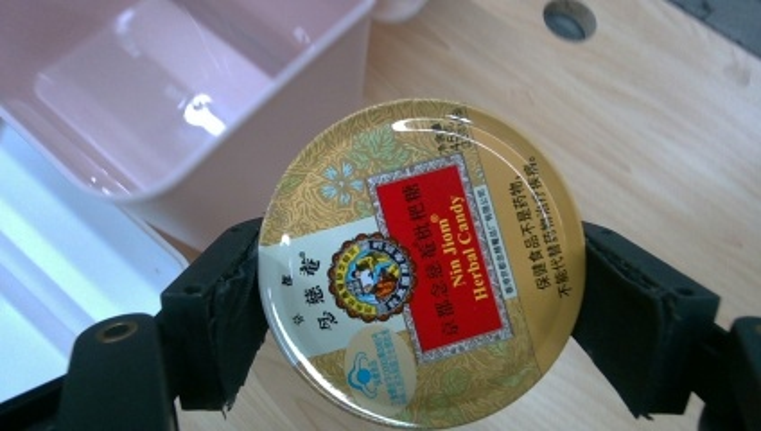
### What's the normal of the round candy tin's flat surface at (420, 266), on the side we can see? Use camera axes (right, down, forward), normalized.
x=0.04, y=-0.07, z=-1.00

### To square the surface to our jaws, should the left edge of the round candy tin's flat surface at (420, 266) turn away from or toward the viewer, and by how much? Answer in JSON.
{"turn": "away", "degrees": 2}

